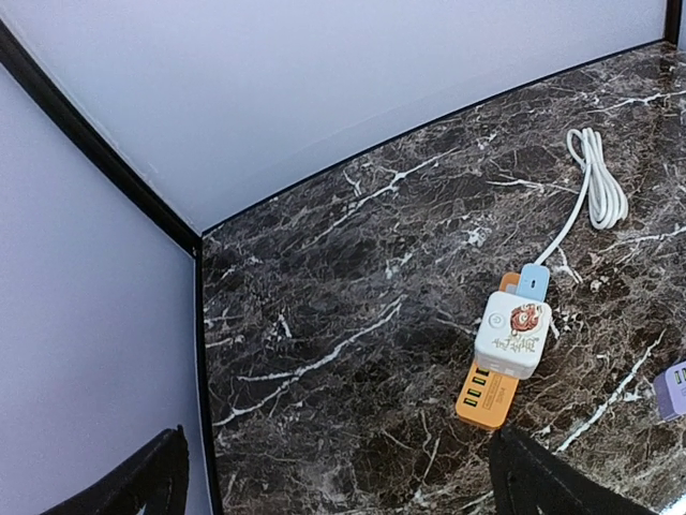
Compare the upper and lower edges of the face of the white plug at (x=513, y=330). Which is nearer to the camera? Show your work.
Normal (right, down, forward): (-0.35, -0.50, -0.79)
Result: The lower edge.
